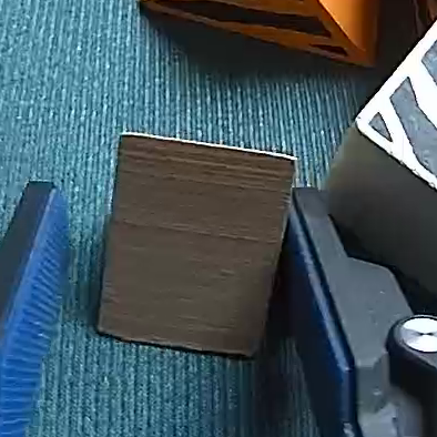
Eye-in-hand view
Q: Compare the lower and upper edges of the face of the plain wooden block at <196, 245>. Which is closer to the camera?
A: Upper.
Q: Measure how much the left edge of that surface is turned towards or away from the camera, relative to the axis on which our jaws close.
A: Away by 6°.
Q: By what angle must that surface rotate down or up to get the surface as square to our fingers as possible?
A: Turn it down by 10°.
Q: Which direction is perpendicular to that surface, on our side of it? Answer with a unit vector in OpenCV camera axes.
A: x=-0.01, y=0.36, z=-0.93
